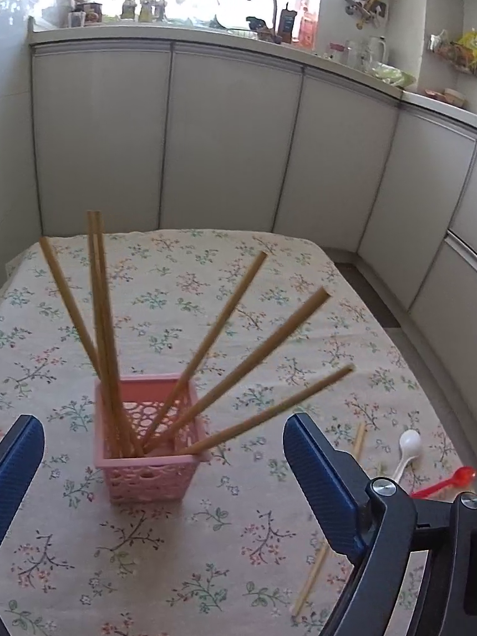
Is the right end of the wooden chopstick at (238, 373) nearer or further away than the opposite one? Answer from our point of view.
nearer

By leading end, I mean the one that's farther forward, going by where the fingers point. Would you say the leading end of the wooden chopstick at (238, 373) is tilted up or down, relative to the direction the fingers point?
down

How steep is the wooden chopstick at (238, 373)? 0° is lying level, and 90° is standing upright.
62°

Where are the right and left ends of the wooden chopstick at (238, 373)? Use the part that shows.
(326, 291) and (146, 449)

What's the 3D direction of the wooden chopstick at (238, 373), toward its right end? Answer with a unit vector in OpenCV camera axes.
(0.64, -0.65, -0.41)

